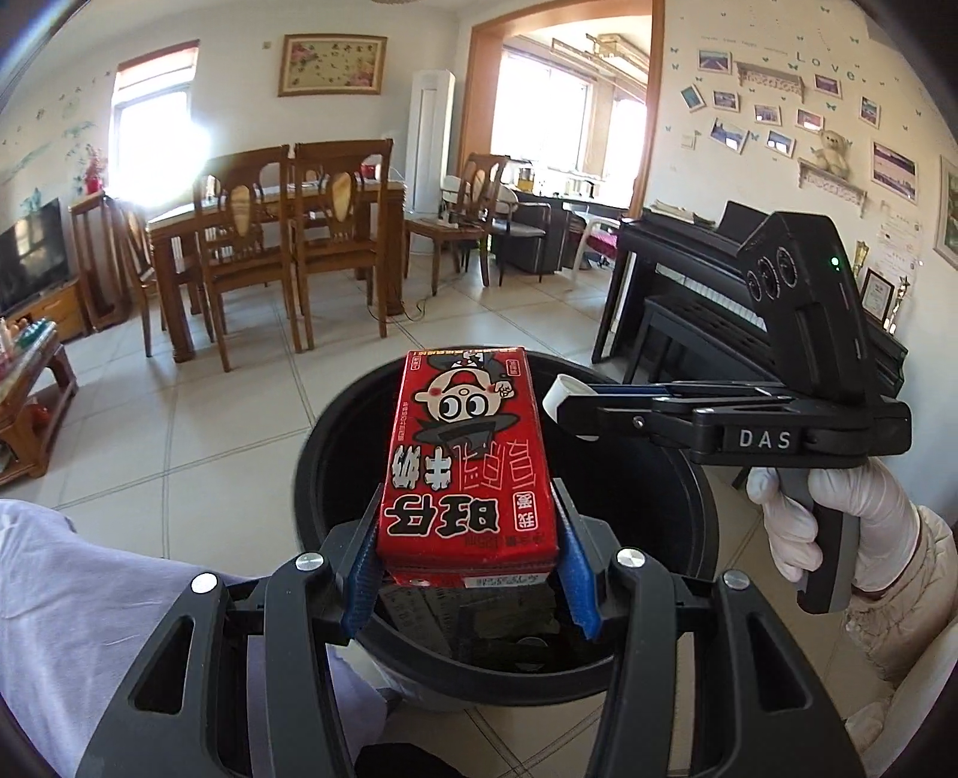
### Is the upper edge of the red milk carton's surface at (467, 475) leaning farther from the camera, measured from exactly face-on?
Yes

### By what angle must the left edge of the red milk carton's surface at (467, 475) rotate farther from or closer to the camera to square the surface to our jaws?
Turn it 5° closer to the camera

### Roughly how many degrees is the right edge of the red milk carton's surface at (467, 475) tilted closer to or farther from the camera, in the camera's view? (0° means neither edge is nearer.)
5° closer

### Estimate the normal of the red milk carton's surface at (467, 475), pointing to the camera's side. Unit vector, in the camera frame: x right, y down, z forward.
x=-0.05, y=-0.69, z=-0.72

